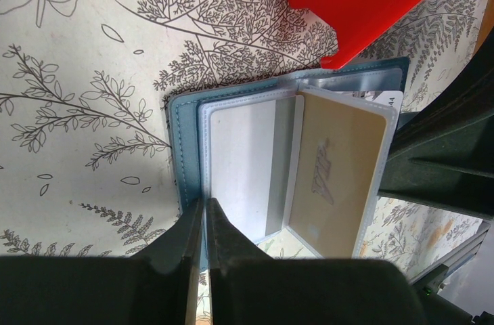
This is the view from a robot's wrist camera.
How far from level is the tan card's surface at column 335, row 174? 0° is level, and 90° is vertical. 85 degrees.
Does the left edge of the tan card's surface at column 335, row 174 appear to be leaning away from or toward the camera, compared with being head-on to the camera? Away.
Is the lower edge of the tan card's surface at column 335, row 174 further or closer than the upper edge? Further.
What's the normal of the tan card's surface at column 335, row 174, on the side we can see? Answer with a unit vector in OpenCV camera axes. (-0.83, 0.22, -0.52)
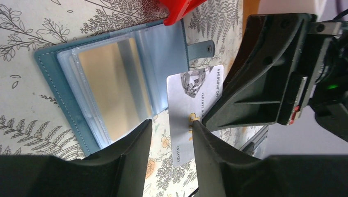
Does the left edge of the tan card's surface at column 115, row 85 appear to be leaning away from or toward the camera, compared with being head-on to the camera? Toward.
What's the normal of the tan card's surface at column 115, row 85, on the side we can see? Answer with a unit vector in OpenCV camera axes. (0.76, 0.21, -0.62)
